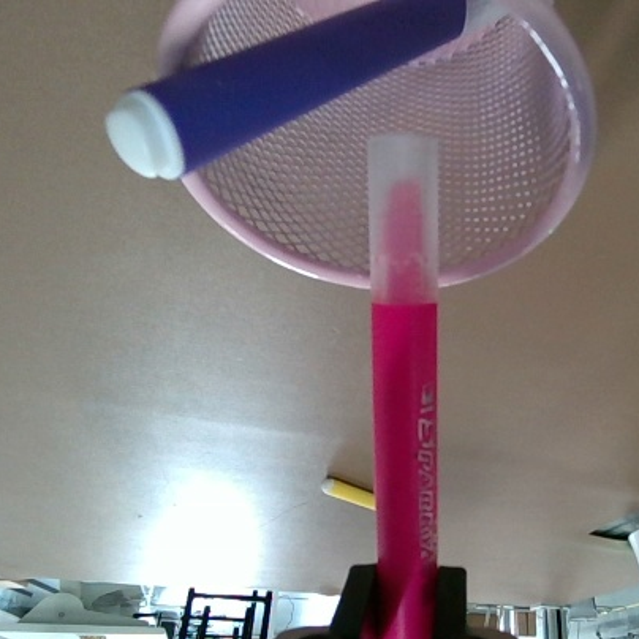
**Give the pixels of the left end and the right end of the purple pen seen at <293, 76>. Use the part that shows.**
<115, 149> and <467, 7>

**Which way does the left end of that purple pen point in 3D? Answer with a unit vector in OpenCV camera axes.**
(-0.68, 0.53, -0.51)

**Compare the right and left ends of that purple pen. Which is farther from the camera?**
Right.

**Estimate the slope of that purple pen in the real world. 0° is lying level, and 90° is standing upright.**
53 degrees.

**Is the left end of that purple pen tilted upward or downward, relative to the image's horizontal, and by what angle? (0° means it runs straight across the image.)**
Down by 22 degrees.

